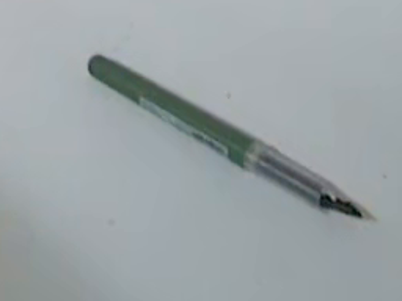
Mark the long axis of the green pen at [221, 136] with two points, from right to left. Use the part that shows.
[370, 219] and [89, 63]
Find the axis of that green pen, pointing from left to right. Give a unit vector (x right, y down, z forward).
[0.84, 0.39, -0.38]
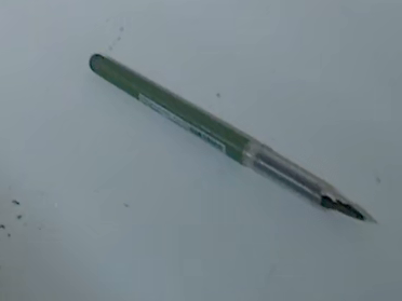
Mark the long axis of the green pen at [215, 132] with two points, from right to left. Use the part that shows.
[370, 221] and [90, 59]
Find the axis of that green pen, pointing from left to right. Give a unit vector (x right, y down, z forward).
[0.86, 0.40, -0.32]
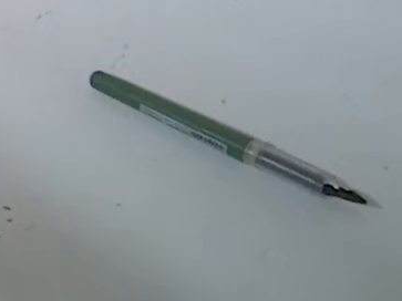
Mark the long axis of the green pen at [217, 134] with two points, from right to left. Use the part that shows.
[370, 204] and [89, 76]
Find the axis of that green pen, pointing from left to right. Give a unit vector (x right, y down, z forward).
[0.86, 0.40, -0.31]
